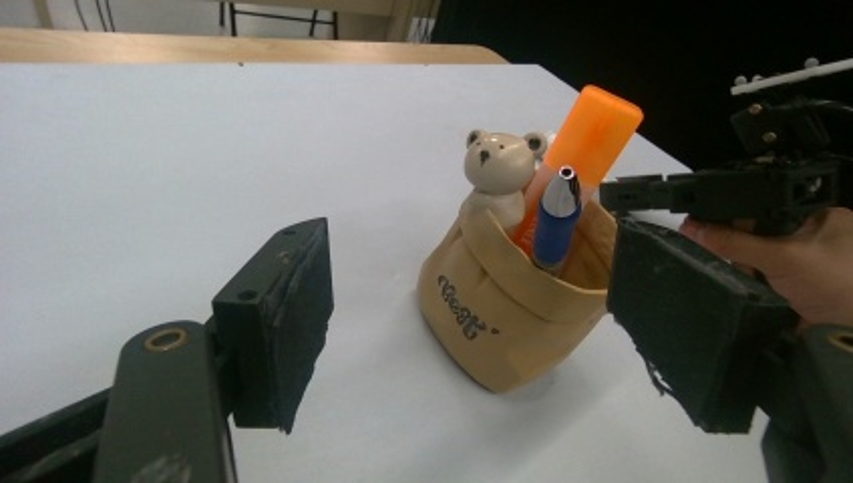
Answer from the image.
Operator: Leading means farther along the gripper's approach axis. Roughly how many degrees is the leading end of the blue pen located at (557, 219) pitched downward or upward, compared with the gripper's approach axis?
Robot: 43° down
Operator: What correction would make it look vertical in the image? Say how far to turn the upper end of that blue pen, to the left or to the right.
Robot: turn it 14° left
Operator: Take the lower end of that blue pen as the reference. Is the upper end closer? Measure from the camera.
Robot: yes
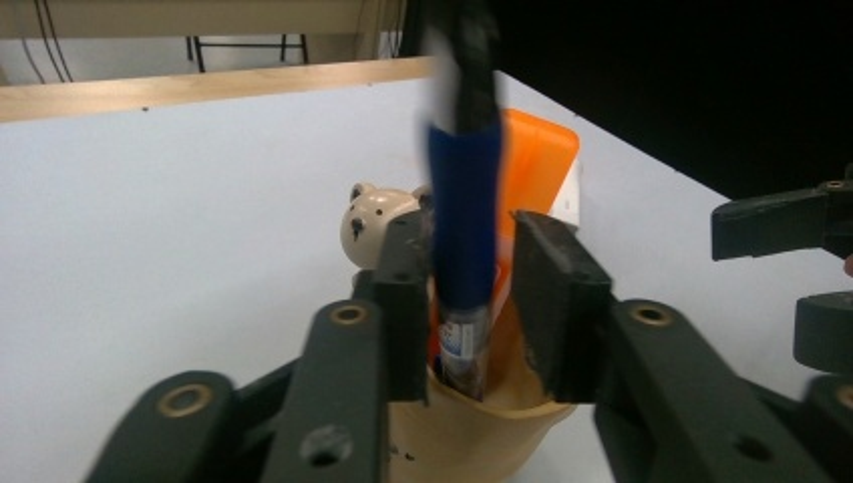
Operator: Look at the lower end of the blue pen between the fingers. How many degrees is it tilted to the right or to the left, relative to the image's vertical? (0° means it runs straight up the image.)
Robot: 1° left
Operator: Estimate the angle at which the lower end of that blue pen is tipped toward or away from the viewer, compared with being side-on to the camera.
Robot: 31° away
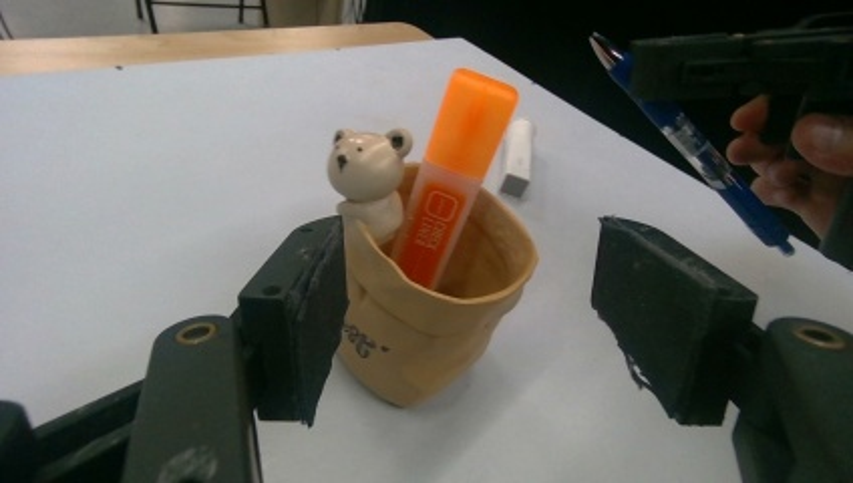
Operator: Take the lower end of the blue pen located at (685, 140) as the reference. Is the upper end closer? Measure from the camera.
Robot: yes
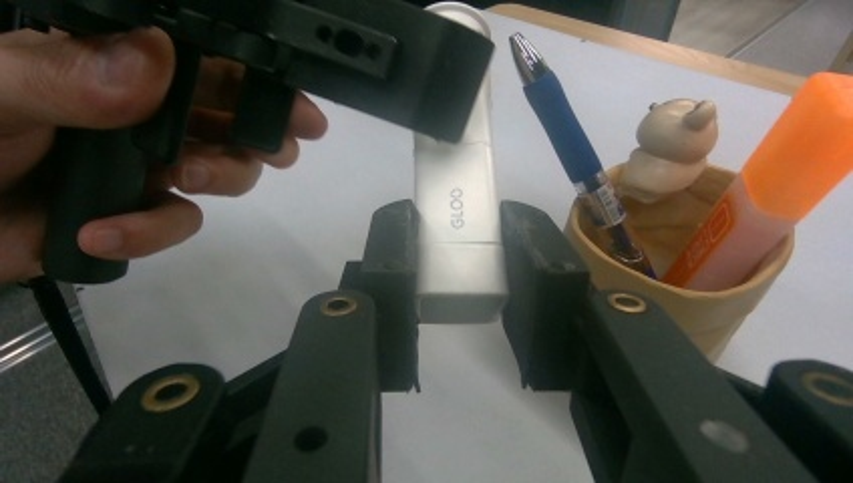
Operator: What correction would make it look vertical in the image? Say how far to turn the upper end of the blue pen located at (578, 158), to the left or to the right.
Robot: turn it 26° right
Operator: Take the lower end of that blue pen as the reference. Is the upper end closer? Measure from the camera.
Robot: yes
